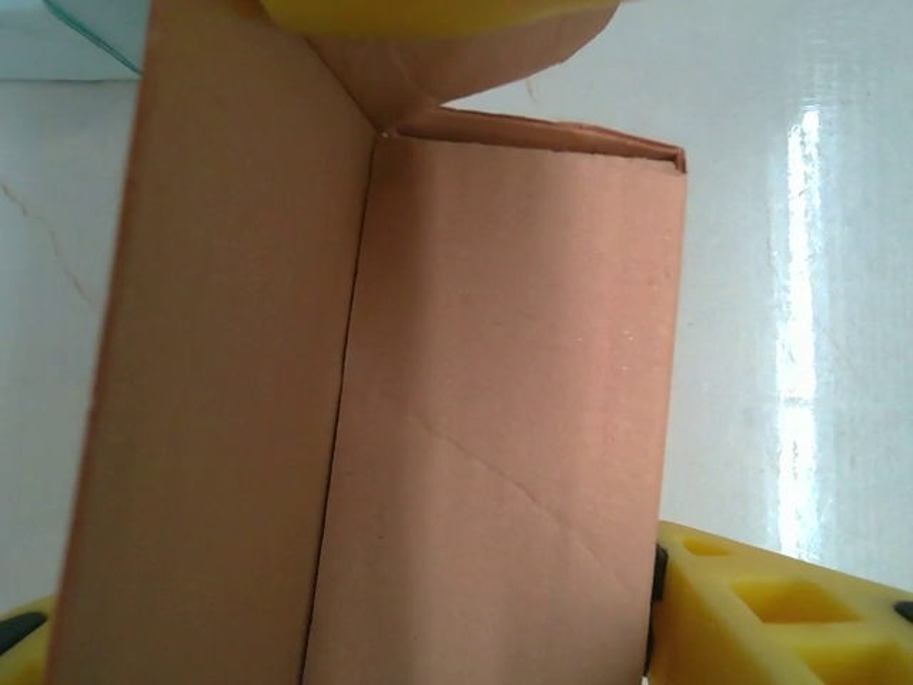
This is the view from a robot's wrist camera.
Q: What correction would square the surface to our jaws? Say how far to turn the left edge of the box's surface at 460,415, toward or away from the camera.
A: turn it 6 deg toward the camera
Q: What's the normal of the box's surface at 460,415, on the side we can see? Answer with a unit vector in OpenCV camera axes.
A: (-0.12, -0.07, -0.99)
